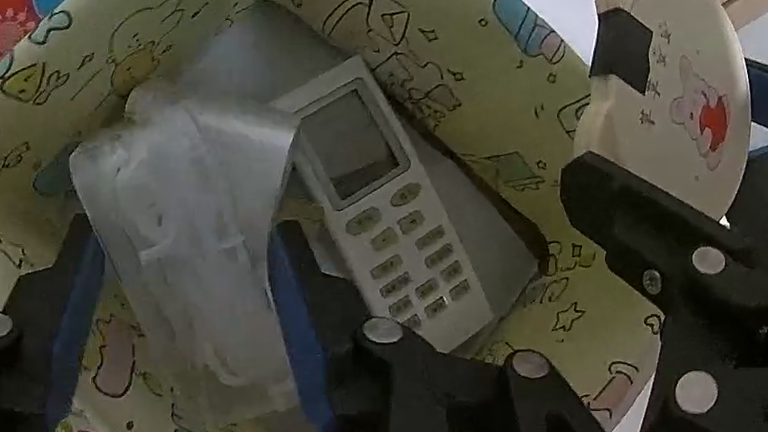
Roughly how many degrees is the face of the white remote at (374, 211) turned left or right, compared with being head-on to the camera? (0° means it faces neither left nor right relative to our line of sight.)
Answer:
18° right
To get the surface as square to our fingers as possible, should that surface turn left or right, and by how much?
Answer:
turn it 5° right
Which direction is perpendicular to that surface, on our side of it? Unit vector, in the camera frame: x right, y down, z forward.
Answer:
[0.32, -0.04, -0.95]
